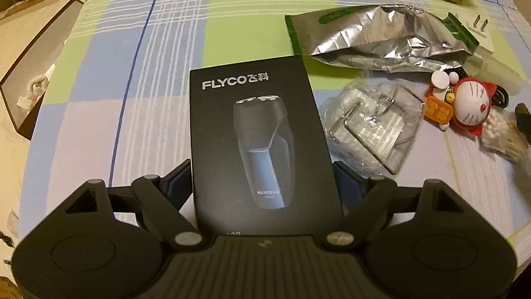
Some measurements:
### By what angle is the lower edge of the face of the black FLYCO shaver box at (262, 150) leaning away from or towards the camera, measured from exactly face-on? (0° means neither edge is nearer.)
towards by 17°

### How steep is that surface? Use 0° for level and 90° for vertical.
4°

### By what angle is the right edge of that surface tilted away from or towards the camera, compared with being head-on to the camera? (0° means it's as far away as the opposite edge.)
towards by 4°

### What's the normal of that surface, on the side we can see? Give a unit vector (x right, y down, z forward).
(-0.06, -0.30, -0.95)

